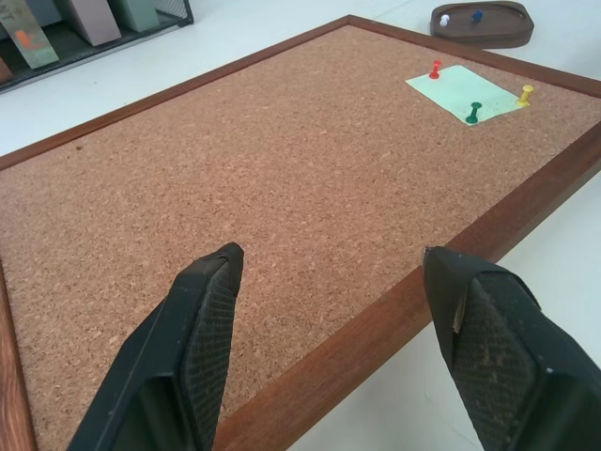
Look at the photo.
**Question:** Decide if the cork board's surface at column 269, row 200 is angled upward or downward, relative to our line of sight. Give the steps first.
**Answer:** Normal (right, down, forward): [-0.12, -0.69, -0.71]
Result: up

